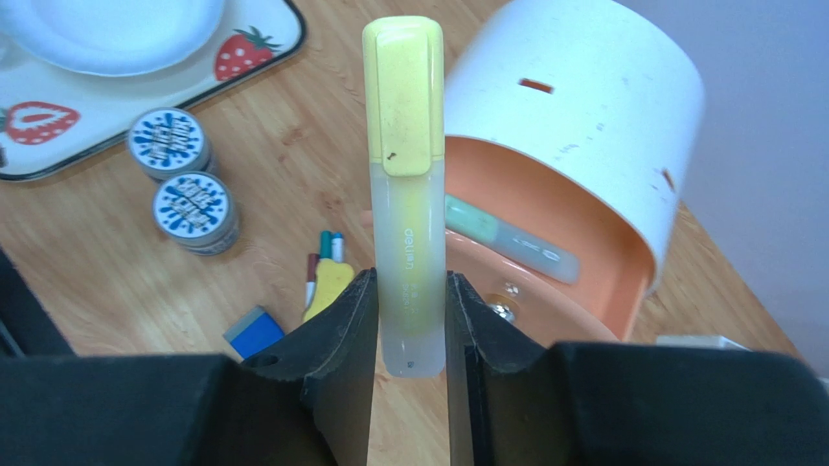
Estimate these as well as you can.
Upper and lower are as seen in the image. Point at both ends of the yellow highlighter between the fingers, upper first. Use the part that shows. (399, 16) and (414, 377)
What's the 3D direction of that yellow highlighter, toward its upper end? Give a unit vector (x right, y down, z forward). (-0.04, -0.94, -0.34)
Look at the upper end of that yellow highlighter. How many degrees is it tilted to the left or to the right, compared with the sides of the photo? Left by 2°.
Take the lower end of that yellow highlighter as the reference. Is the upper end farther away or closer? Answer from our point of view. Closer.
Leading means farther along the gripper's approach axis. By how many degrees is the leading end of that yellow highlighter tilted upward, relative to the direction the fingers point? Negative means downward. 59
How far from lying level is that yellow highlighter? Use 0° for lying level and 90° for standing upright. 31°.
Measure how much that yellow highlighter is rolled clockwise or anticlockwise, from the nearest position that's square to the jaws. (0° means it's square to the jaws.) Anticlockwise by 2°.
